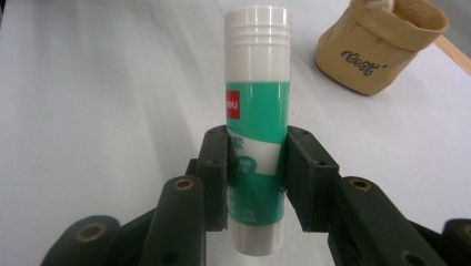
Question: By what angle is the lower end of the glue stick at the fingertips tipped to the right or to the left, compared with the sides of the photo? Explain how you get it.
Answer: Ends: lower 252,255; upper 259,6
Result: 1 degree left

